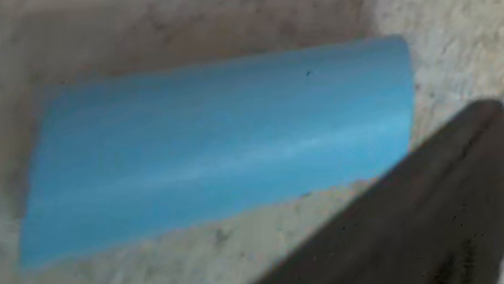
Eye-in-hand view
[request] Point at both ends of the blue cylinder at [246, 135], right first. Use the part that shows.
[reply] [413, 96] and [28, 187]
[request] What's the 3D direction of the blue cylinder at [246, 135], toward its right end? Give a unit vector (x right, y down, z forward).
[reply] (0.99, -0.09, 0.13)
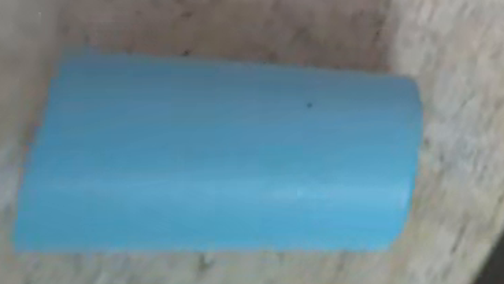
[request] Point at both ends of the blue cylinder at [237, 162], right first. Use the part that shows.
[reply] [419, 164] and [26, 158]
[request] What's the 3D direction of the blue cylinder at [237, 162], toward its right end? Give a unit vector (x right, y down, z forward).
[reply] (0.99, 0.11, 0.10)
